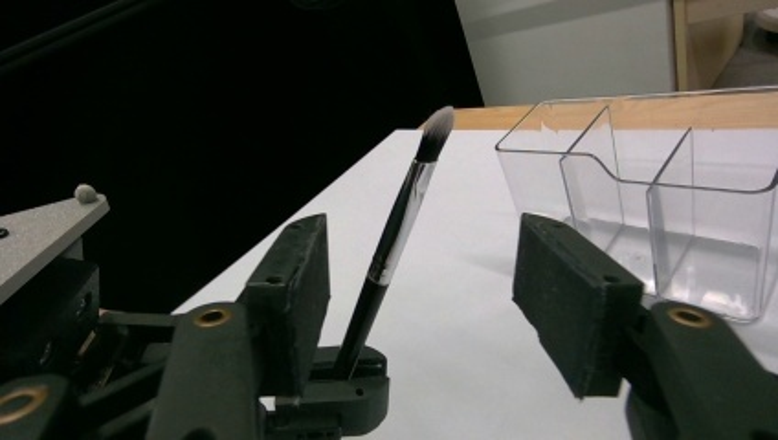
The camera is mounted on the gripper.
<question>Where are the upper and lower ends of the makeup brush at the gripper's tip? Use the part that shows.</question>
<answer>(x=446, y=105) and (x=338, y=380)</answer>
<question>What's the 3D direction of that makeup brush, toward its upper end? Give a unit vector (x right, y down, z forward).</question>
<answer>[0.30, -0.80, -0.53]</answer>
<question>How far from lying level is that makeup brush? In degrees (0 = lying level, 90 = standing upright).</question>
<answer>48°</answer>
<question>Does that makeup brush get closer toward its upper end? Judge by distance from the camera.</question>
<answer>Yes</answer>
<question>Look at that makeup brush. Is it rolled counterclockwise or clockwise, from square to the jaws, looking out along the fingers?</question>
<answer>Clockwise</answer>
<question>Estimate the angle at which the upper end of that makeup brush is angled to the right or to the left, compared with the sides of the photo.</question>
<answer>To the right by 22°</answer>
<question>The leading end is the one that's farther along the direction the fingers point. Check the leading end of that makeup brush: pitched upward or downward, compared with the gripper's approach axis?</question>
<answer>Downward</answer>
